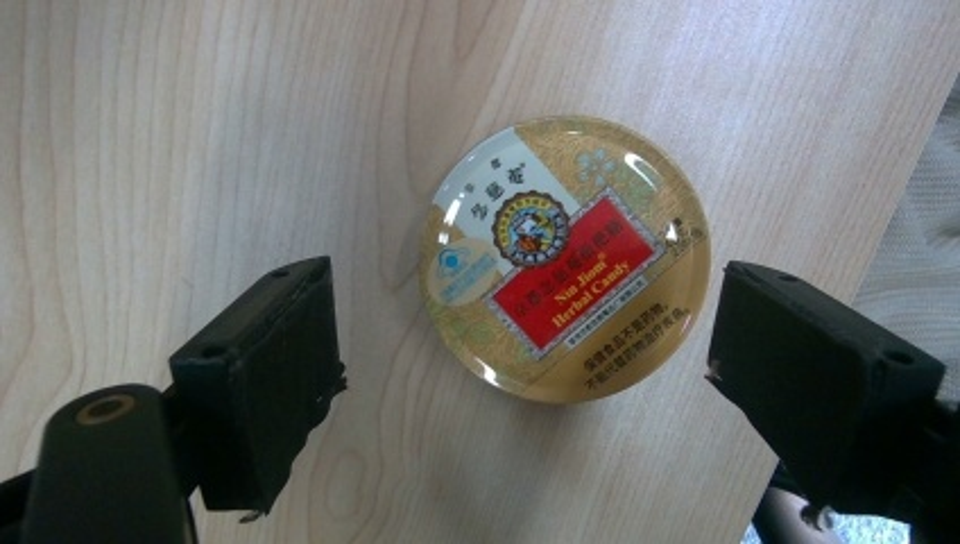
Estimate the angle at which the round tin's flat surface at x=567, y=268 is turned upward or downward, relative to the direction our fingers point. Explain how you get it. Normal (right, down, forward): [-0.06, 0.16, -0.99]
Fingers: [0.00, -0.30, 0.95]
Result: 8 degrees up
